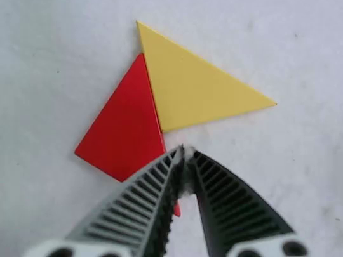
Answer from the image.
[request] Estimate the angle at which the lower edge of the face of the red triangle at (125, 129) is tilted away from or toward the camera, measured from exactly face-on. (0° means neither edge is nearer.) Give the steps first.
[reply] Normal (right, down, forward): x=-0.09, y=0.05, z=-0.99
Result: 3 deg away
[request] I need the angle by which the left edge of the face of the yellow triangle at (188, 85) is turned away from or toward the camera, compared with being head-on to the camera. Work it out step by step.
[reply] Normal (right, down, forward): x=-0.06, y=0.05, z=-1.00
Result: 0 deg
